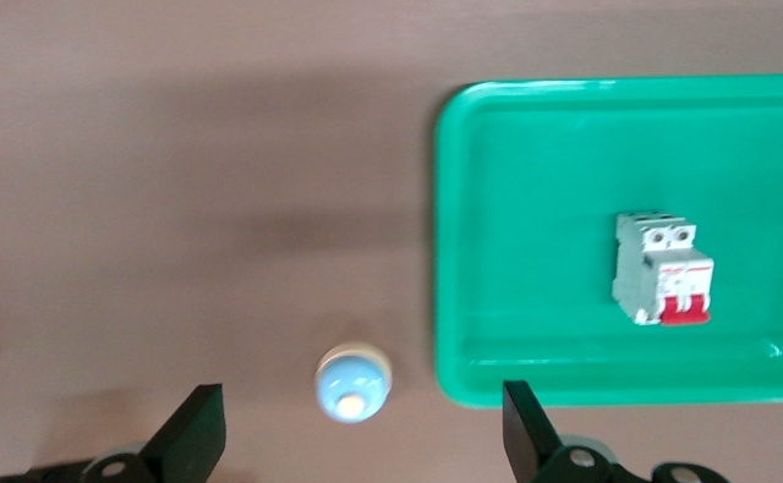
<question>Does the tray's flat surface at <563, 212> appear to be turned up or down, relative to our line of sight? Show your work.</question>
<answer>Normal (right, down, forward): [0.00, 0.37, -0.93]
Result: Down</answer>
